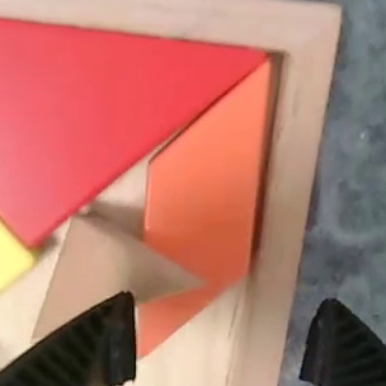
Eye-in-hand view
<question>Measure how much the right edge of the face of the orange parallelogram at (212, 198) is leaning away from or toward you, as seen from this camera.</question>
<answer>5° away from me</answer>
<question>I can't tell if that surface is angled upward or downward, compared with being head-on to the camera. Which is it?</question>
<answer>downward</answer>
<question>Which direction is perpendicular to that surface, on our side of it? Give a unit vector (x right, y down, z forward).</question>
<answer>[0.05, 0.21, -0.98]</answer>
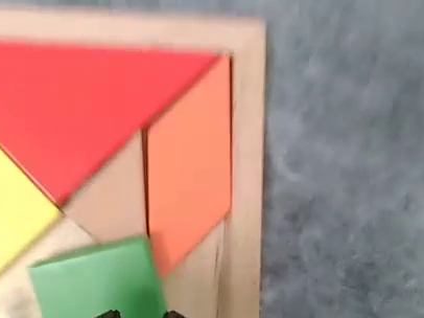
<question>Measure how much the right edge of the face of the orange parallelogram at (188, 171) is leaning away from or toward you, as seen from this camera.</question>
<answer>5° away from me</answer>
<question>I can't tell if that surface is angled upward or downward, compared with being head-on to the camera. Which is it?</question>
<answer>upward</answer>
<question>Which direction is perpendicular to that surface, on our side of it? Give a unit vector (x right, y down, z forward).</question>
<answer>[0.13, -0.18, -0.98]</answer>
